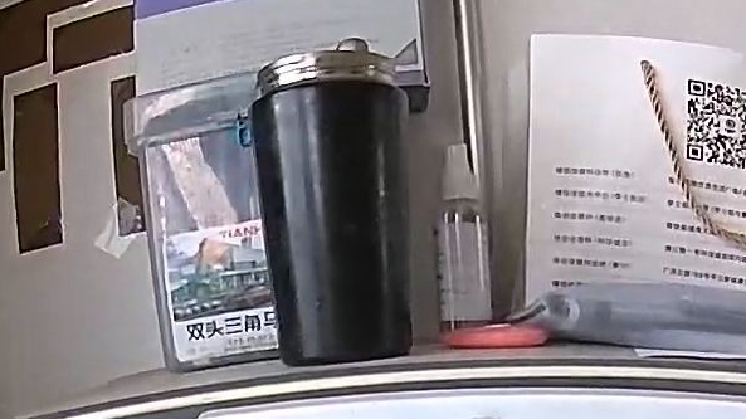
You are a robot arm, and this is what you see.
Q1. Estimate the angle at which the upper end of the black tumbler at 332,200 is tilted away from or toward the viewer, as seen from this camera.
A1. away from the viewer by 7°

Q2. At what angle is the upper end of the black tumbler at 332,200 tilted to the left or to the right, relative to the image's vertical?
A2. to the left by 5°

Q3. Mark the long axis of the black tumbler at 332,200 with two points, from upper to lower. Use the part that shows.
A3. 320,41 and 346,363

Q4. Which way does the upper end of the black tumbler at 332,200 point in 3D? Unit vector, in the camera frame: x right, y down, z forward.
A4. (-0.08, -0.99, 0.10)

